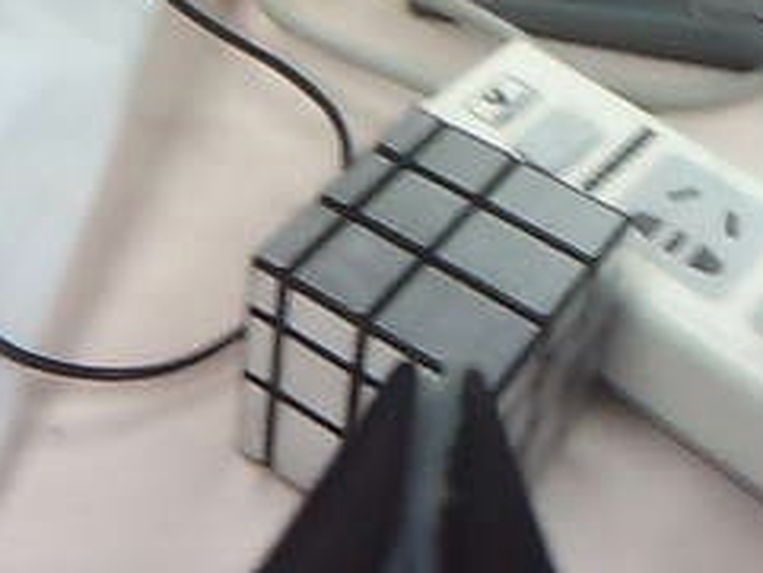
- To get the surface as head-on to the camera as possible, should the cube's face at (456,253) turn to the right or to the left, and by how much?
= Turn it 7° left
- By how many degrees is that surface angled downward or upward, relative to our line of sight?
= 43° up
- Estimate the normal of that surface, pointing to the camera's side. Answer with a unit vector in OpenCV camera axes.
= (0.06, -0.67, -0.74)
